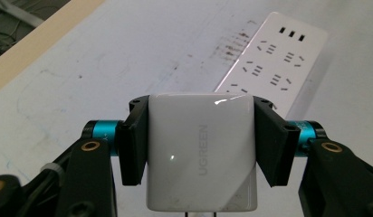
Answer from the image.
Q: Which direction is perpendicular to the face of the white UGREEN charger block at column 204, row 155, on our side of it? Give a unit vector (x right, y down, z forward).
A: [-0.02, -0.15, -0.99]
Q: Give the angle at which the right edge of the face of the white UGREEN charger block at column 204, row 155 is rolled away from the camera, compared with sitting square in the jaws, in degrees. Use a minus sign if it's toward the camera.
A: -2
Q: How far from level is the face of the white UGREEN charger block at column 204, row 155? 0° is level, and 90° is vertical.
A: 16°
